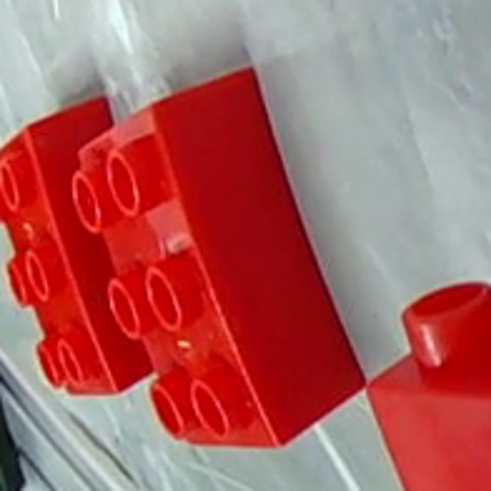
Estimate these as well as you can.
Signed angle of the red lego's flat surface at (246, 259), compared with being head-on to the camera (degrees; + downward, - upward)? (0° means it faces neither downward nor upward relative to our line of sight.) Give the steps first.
Normal (right, down, forward): x=0.48, y=-0.12, z=-0.87
Result: -7

